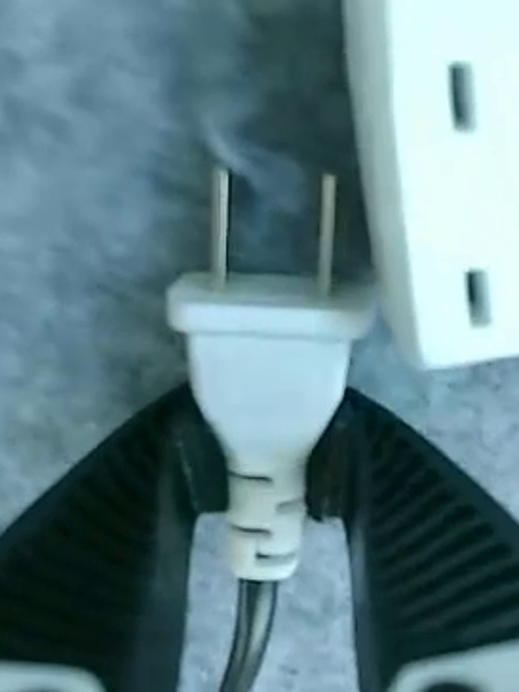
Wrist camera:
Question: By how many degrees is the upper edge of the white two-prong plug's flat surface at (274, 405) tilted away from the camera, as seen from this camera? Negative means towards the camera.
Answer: -36

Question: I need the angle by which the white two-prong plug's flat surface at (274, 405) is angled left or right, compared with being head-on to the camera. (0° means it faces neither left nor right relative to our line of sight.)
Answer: 4° left

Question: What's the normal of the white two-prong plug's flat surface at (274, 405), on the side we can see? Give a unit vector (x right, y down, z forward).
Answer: x=-0.08, y=0.53, z=-0.84

